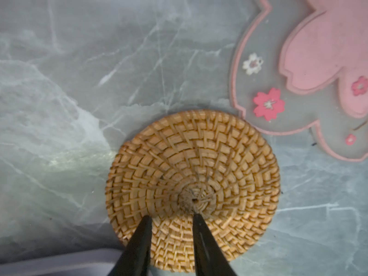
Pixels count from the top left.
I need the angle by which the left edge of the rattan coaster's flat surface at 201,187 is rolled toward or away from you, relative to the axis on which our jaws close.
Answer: 3 degrees toward
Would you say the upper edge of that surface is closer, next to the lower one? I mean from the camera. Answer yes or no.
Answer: yes
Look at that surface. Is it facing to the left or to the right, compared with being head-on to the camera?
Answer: right
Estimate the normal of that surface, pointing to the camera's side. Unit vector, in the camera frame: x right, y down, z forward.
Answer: x=0.12, y=0.21, z=-0.97
